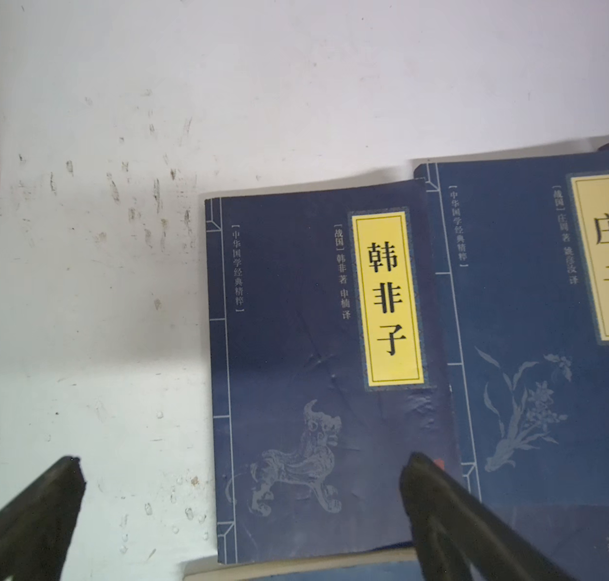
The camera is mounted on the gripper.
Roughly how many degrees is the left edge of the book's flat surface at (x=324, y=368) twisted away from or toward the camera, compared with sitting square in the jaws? 0°.
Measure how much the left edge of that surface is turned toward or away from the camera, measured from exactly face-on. Toward the camera by 13°.
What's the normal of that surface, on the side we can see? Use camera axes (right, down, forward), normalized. x=0.17, y=-0.14, z=-0.98
